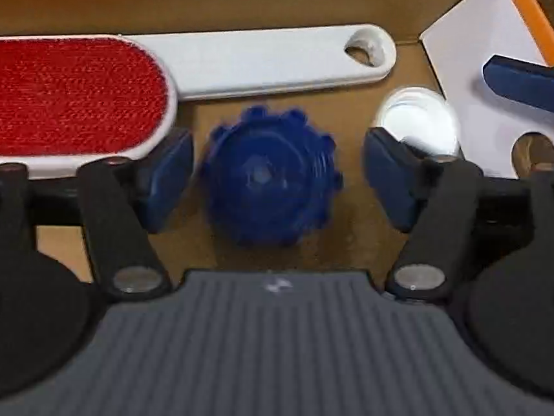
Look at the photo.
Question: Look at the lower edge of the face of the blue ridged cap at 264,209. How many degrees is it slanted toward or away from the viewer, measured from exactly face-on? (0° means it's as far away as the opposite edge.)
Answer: 5 deg away from the viewer

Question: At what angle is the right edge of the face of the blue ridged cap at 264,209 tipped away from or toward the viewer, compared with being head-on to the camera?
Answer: 4 deg toward the viewer

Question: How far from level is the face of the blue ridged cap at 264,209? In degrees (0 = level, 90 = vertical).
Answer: 27 deg

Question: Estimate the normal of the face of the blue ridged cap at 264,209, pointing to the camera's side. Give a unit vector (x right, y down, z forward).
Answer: [-0.03, 0.09, -1.00]

